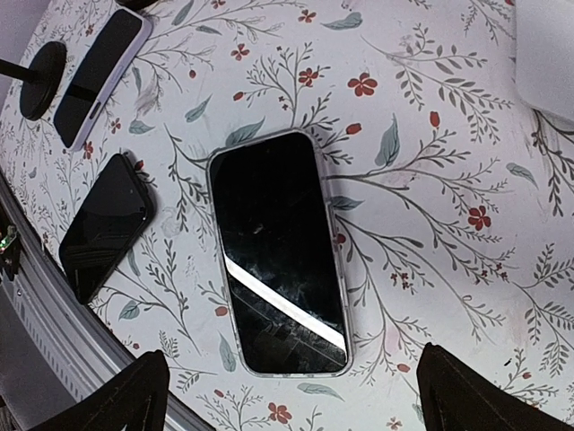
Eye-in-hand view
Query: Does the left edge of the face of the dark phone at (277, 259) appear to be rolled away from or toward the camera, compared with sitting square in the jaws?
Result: Away
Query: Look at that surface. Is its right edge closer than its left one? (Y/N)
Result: Y
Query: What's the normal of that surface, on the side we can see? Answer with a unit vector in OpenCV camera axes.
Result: x=-0.32, y=0.01, z=-0.95
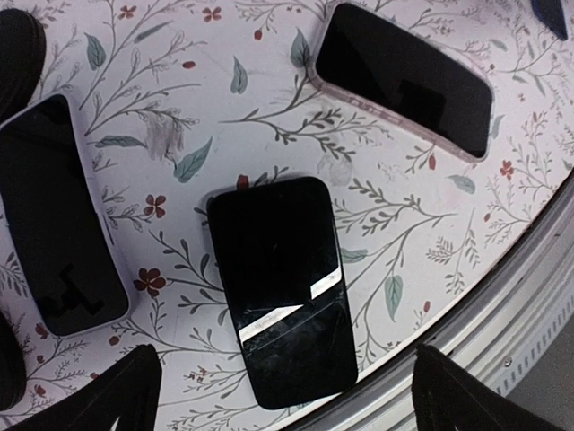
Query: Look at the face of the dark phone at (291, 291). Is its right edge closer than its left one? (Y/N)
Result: N
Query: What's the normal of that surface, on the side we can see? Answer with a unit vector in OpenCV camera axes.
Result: x=0.17, y=0.03, z=-0.98
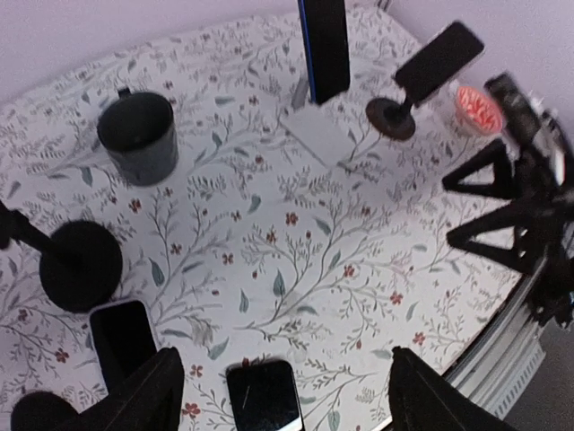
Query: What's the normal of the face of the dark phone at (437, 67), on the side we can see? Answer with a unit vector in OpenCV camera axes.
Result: x=-0.70, y=-0.03, z=-0.71
